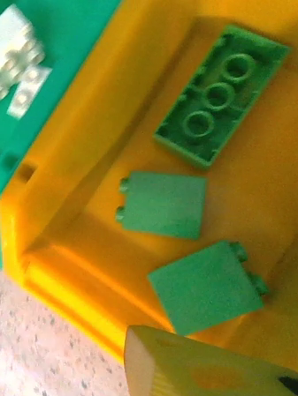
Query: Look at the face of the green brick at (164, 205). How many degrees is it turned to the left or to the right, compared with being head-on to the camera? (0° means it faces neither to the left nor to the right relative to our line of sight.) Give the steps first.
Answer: Normal (right, down, forward): (-0.07, -0.12, -0.99)
Result: to the left by 1°
